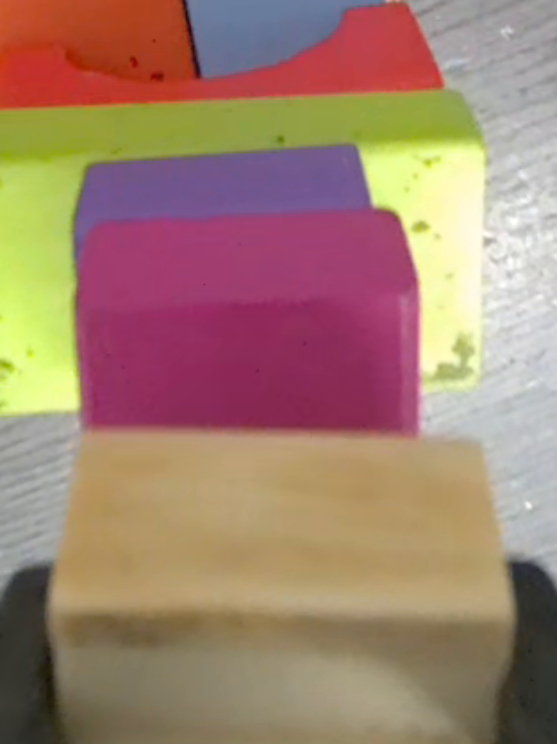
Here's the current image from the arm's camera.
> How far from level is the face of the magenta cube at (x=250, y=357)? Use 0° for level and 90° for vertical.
8 degrees
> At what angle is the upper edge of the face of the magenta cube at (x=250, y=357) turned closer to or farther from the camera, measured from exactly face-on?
Closer by 26 degrees
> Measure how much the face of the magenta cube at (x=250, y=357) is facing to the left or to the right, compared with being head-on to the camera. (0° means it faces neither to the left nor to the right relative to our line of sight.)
Left by 1 degree
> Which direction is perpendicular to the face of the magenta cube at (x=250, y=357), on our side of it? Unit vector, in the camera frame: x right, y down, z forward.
[0.00, 0.44, -0.90]
